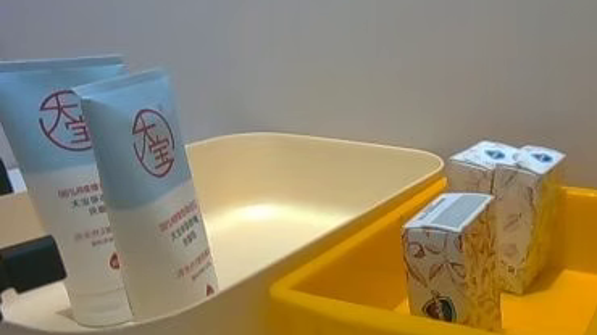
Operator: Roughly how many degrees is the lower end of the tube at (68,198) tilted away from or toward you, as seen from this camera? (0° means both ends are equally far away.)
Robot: away from me by 11°
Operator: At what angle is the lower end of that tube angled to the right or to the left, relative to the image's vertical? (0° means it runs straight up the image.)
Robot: to the right by 19°
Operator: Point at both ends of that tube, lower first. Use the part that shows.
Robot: (112,324) and (19,60)
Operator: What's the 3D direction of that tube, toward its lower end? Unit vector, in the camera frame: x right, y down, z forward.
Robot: [0.18, 0.96, 0.20]
